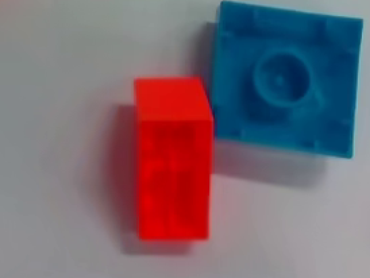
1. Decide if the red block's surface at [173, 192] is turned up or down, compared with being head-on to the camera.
down
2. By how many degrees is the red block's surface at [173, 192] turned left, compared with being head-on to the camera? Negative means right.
-6
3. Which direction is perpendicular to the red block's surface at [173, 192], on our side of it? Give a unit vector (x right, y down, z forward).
x=0.11, y=0.41, z=-0.91
